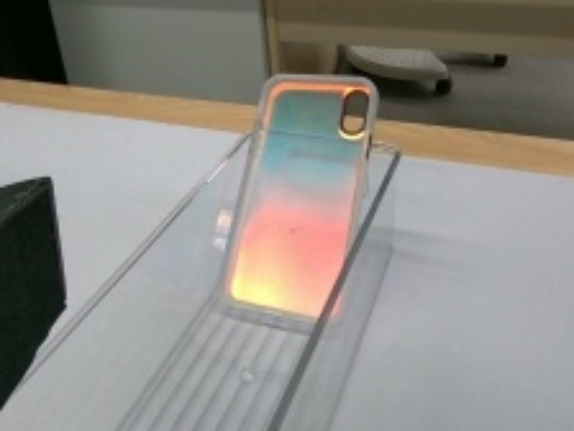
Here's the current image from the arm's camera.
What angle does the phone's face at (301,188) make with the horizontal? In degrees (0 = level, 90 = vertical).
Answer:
40°
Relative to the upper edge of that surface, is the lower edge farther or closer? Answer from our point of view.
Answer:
closer
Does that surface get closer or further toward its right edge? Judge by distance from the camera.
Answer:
closer
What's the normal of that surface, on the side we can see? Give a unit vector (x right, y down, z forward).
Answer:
x=-0.28, y=-0.26, z=-0.93
